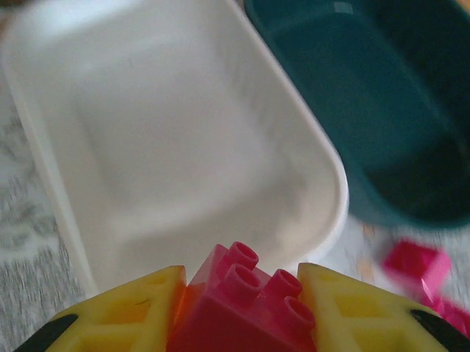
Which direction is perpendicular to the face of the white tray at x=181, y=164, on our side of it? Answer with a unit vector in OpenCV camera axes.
(0.06, -0.30, -0.95)
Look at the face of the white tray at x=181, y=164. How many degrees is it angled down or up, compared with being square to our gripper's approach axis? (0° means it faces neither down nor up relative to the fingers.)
Up by 43 degrees
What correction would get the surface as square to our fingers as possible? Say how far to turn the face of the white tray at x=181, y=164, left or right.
Turn it left by 7 degrees
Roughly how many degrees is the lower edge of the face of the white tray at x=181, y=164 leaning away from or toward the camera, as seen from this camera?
Toward the camera by 20 degrees
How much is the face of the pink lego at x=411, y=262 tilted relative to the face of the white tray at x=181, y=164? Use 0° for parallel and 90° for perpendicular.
61 degrees
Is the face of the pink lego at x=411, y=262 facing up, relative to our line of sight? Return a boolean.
True
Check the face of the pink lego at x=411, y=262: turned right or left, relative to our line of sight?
Left
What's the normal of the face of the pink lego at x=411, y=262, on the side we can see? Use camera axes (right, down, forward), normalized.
(-0.62, -0.71, -0.32)
